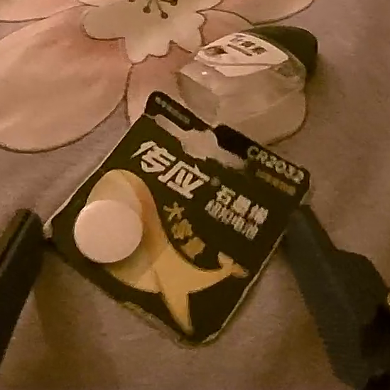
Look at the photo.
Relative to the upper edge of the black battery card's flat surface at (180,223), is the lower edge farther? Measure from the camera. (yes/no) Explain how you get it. Normal (right, down, forward): [0.03, -0.41, -0.91]
Result: no
